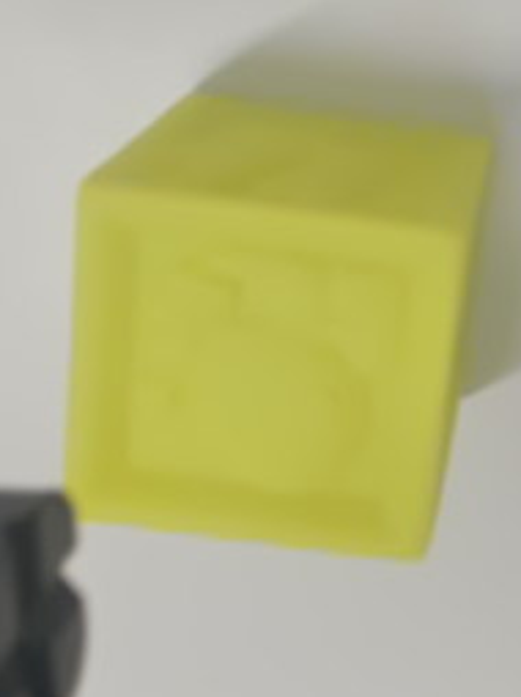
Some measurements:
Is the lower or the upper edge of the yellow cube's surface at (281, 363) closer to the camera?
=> the upper edge
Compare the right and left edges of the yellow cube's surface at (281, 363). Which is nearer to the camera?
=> the right edge
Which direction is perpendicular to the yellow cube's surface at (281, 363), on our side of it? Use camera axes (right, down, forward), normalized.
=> x=-0.28, y=0.30, z=-0.91
